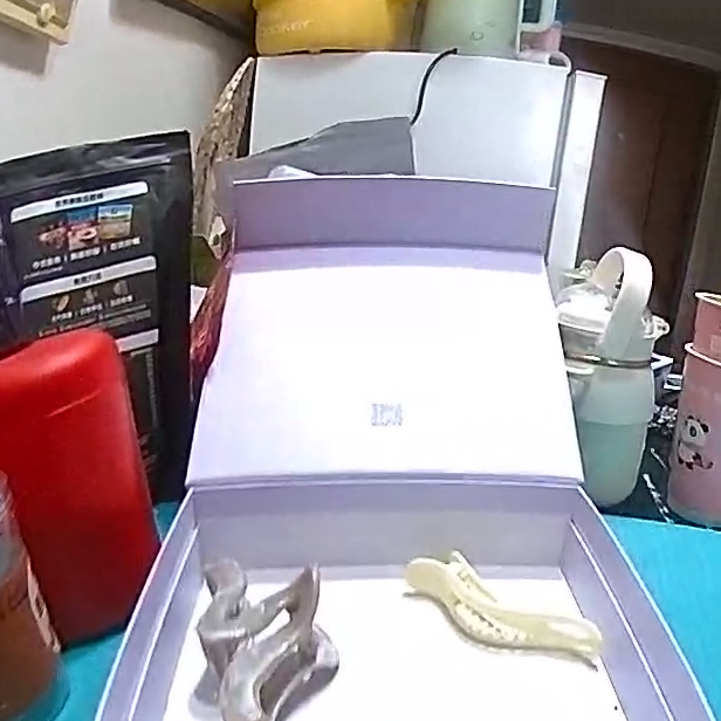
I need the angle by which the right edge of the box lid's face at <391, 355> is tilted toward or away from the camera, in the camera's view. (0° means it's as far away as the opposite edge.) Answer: away by 4 degrees
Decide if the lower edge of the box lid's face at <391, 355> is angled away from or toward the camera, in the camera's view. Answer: toward
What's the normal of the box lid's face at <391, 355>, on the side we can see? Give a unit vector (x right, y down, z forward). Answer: (0.01, -0.70, -0.71)
